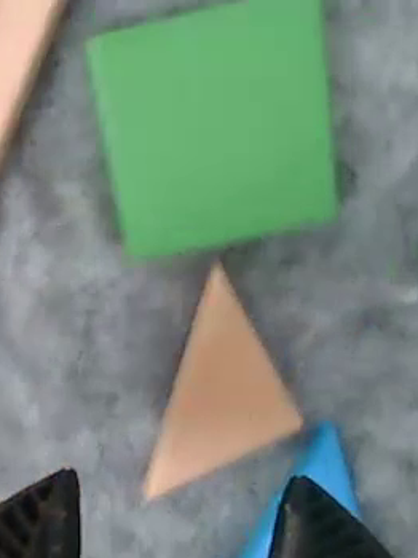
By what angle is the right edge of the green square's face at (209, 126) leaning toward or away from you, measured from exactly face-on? 7° away
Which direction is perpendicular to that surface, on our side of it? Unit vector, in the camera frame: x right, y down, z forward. (0.12, 0.23, -0.97)
